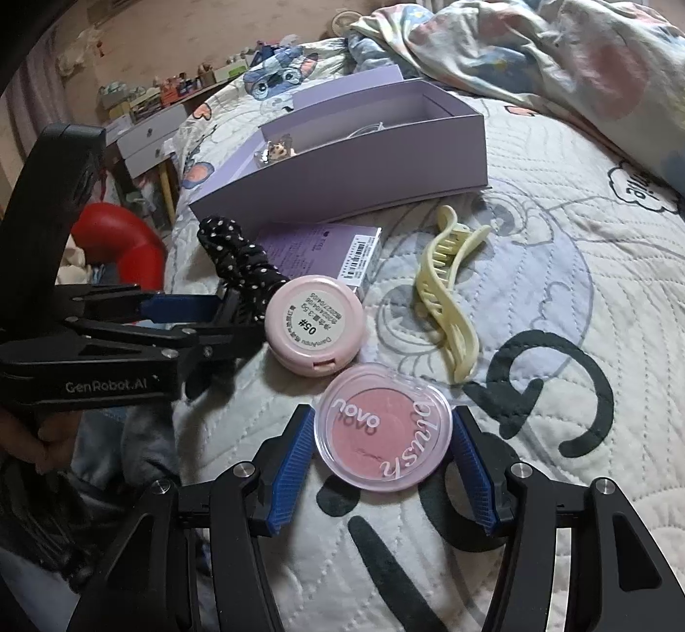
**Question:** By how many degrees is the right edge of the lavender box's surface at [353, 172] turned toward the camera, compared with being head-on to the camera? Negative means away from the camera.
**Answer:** 0

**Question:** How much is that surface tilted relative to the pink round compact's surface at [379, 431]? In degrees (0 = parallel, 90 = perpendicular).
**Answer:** 86°

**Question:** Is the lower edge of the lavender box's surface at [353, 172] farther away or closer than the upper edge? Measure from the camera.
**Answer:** Farther away

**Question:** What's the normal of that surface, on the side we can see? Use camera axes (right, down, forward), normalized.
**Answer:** (-0.01, 0.76, -0.65)

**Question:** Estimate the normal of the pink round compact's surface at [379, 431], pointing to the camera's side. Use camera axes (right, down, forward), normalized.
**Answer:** (-0.28, -0.58, -0.77)

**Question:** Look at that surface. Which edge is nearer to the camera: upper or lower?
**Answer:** Lower

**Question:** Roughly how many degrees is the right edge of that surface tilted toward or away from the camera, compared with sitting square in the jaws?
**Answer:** Toward by 10°

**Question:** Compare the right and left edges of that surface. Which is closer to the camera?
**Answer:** Right

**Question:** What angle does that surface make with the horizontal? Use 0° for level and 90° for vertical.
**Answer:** 6°

